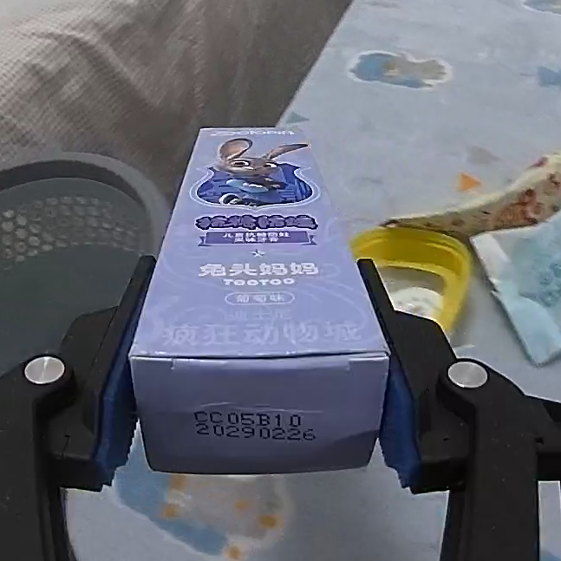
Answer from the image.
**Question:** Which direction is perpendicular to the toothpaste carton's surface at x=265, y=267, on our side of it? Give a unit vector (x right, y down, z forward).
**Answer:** x=0.01, y=-0.82, z=-0.57

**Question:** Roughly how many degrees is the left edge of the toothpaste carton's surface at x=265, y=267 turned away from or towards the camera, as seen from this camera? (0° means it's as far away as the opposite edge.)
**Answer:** 1° away from the camera

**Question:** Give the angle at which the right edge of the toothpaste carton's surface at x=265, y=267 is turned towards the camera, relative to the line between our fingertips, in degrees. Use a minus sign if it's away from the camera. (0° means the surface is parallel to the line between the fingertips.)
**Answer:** 1

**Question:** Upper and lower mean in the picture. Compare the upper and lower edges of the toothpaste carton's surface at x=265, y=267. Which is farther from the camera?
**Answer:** the upper edge

